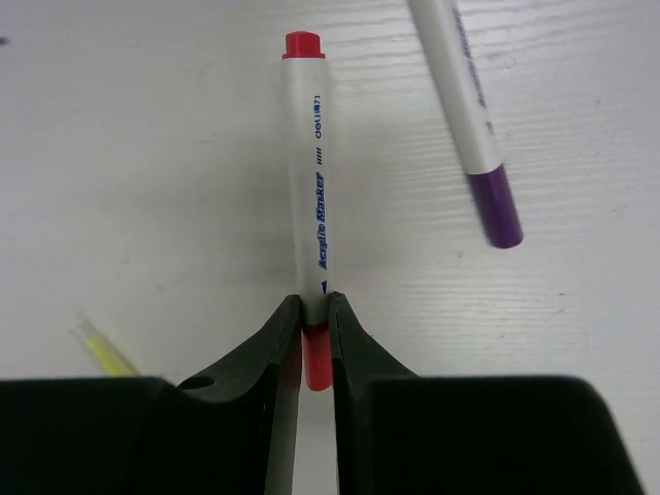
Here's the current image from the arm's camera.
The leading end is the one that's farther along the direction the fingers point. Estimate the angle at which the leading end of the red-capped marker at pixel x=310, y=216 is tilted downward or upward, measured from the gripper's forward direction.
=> Up by 56°
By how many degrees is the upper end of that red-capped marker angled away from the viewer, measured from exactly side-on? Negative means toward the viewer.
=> -13
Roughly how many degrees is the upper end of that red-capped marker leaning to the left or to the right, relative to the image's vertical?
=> Left by 2°
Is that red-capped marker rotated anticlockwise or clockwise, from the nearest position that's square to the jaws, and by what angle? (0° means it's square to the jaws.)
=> Anticlockwise by 1°
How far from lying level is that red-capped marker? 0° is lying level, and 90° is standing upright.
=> 4°
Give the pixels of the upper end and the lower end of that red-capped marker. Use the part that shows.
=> x=302, y=31 and x=318, y=390
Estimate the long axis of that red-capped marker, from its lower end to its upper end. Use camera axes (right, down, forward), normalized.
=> x=-0.03, y=-0.96, z=-0.26
